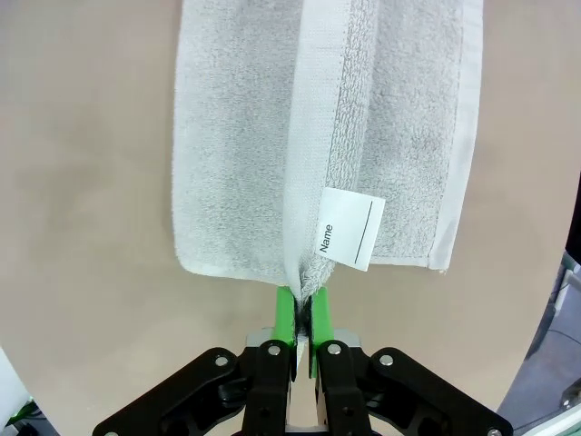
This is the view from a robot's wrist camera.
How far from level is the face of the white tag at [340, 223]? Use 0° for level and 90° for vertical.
31°
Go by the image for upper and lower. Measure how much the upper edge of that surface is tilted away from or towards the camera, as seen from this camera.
away by 7°
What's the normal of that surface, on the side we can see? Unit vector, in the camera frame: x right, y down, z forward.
x=-0.21, y=-0.14, z=-0.97
